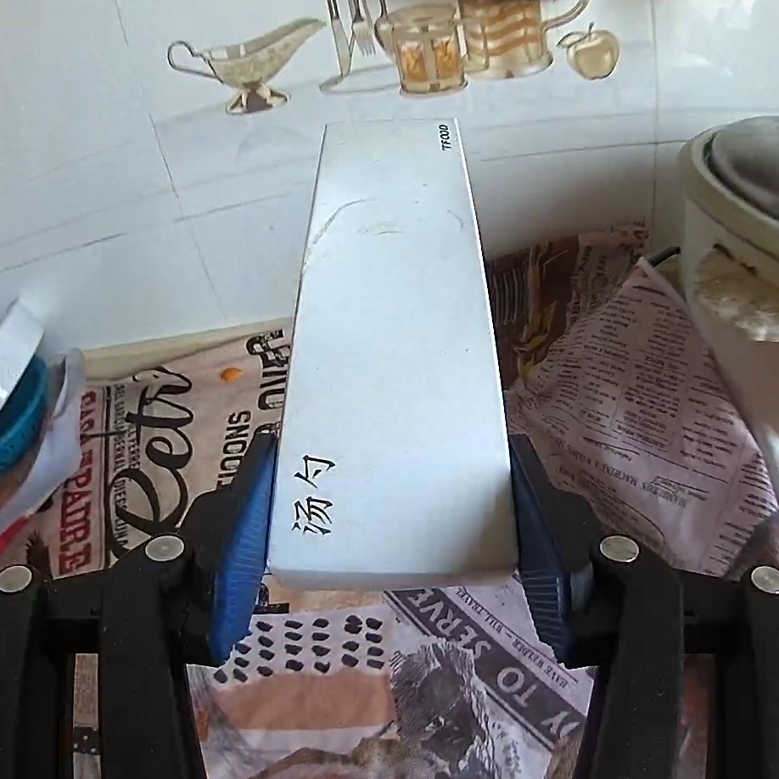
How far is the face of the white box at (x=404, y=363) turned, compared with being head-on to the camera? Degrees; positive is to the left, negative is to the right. -2
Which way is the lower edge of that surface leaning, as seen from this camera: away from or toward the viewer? Toward the viewer
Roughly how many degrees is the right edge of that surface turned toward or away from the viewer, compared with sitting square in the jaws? Toward the viewer by 1 degree
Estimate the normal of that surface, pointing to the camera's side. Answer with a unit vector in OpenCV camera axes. (0.00, -0.45, -0.89)
